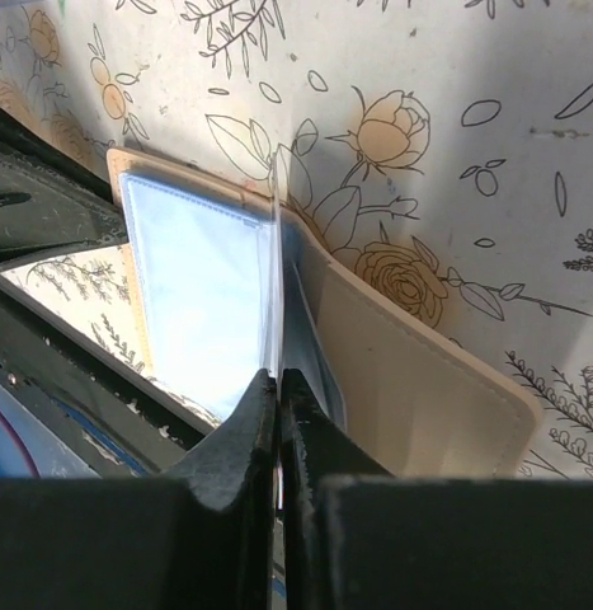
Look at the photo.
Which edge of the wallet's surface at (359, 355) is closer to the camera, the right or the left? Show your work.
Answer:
Normal (right, down, forward): x=-0.58, y=0.37, z=-0.73
Result: Right
